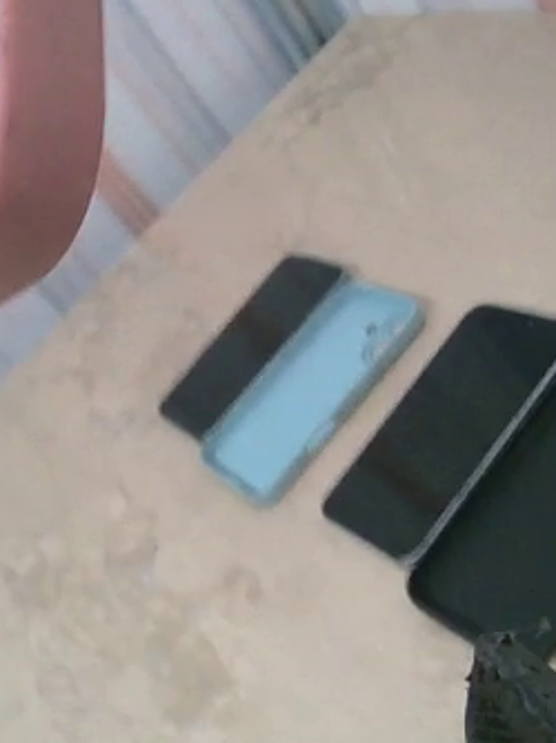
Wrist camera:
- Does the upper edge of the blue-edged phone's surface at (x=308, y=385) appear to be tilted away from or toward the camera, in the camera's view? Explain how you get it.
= Normal (right, down, forward): x=-0.52, y=-0.61, z=-0.60
Result: Away
